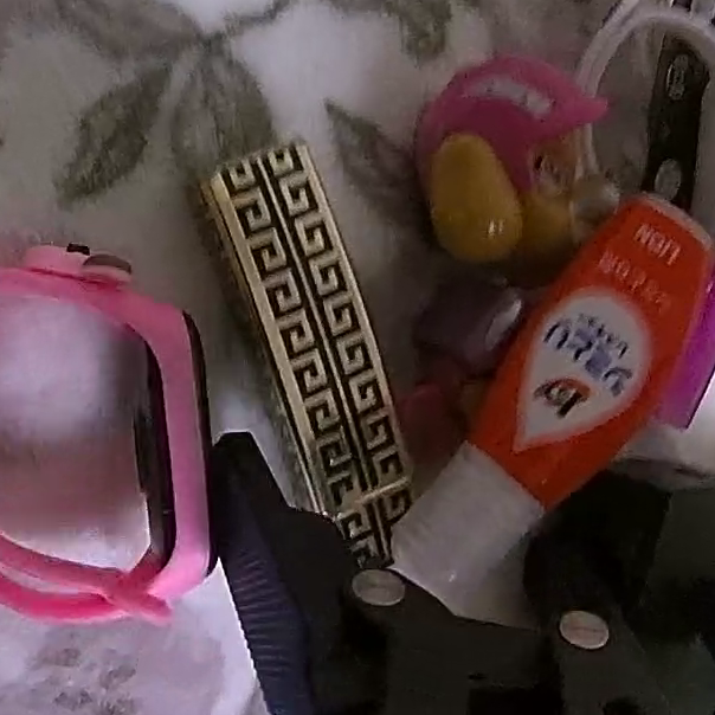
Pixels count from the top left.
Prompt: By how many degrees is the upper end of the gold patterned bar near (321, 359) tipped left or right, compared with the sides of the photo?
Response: 18 degrees left.

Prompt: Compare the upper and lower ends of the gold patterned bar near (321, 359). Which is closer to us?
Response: Upper.

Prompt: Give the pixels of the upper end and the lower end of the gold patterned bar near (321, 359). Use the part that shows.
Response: (248, 156) and (380, 565)

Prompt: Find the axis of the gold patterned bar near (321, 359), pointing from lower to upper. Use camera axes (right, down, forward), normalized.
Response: (-0.31, -0.93, -0.20)

